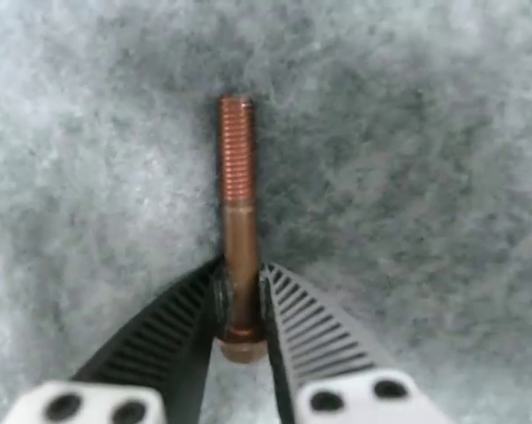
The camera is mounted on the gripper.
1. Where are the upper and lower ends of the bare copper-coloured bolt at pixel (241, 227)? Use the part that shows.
(236, 95) and (246, 362)
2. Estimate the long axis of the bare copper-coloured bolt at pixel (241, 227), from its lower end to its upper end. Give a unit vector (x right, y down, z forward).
[-0.02, -0.95, -0.32]
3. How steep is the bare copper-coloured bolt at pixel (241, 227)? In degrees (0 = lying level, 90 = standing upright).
2°
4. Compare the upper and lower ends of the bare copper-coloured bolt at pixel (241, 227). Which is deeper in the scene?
the lower end
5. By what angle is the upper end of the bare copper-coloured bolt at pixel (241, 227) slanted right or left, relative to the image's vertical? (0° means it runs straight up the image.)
left by 2°
